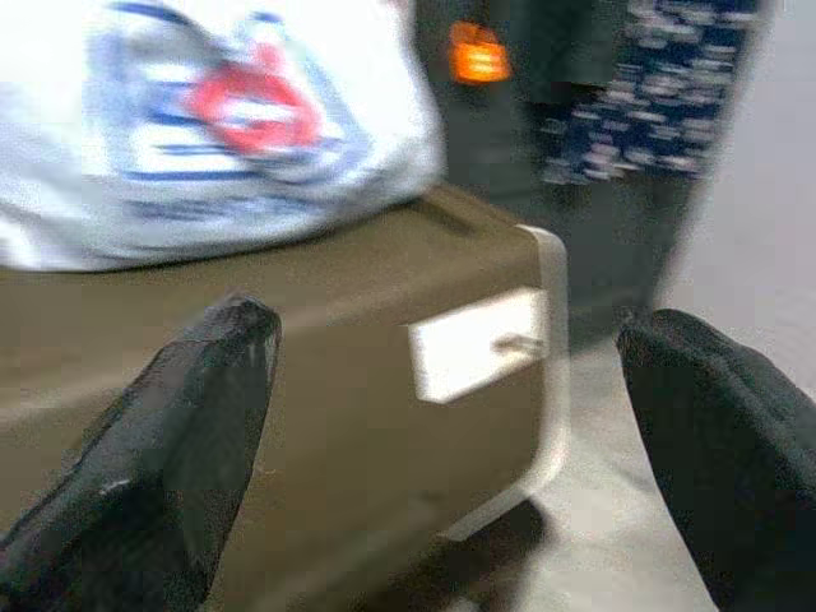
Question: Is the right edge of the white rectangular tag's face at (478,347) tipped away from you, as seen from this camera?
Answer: Yes.

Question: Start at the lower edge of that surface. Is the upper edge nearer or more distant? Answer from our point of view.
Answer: Nearer.

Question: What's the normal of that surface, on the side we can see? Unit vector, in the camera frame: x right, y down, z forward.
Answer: x=0.53, y=0.19, z=-0.82

